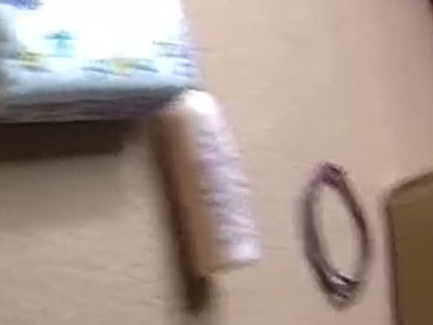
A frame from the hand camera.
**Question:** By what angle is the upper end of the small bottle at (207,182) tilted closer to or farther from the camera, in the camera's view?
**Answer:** Farther by 7 degrees

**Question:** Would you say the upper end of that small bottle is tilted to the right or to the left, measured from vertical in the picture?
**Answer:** Left

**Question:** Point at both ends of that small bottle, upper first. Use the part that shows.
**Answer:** (183,93) and (227,272)

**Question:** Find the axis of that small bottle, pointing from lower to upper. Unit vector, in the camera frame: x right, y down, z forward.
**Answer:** (-0.30, -0.94, 0.14)

